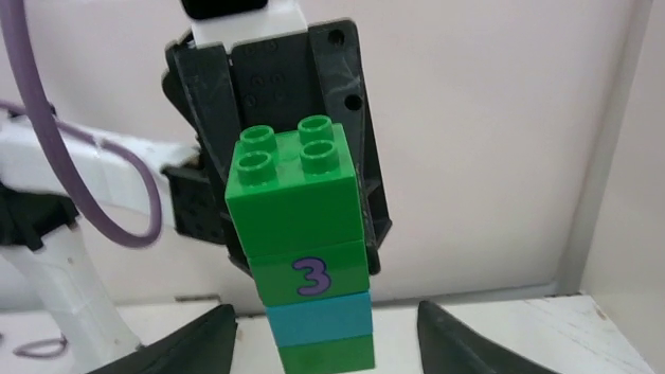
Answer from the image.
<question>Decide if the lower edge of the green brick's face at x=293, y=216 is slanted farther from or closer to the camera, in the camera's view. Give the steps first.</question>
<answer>Normal (right, down, forward): (0.06, 0.46, -0.89)
Result: Farther.</answer>
